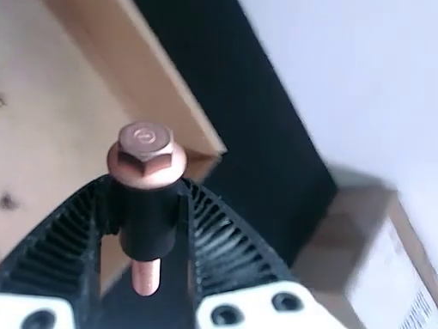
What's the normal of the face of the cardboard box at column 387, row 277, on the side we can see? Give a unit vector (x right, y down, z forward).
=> (0.72, -0.03, -0.69)
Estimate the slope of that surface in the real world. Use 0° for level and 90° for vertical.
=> 4°
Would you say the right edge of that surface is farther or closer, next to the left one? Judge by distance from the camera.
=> Farther
